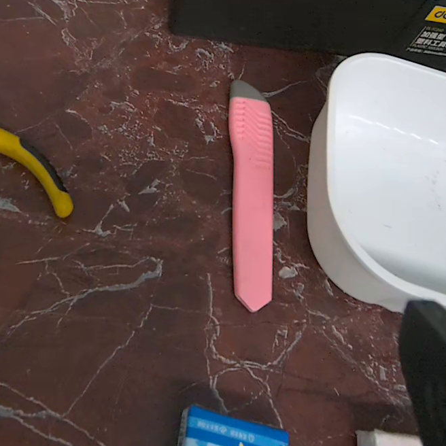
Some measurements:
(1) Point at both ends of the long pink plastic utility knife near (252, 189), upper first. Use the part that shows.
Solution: (251, 80) and (253, 310)
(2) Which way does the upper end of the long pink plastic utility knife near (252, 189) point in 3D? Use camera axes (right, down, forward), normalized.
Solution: [0.04, -0.95, 0.30]
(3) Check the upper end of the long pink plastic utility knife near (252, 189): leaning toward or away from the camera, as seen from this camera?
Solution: Away.
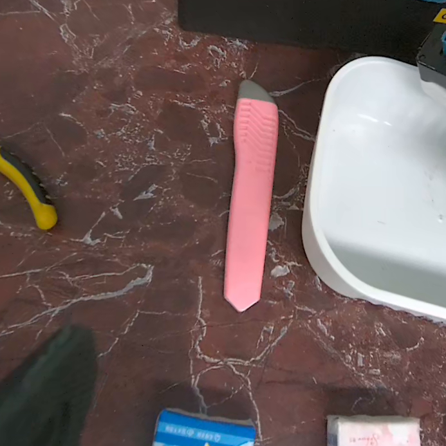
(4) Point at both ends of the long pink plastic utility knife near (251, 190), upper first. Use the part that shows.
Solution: (259, 81) and (242, 311)
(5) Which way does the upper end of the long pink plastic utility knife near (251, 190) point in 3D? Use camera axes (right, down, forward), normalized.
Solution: [0.09, -0.97, 0.20]
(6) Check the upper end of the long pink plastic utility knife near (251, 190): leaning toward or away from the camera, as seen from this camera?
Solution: Away.
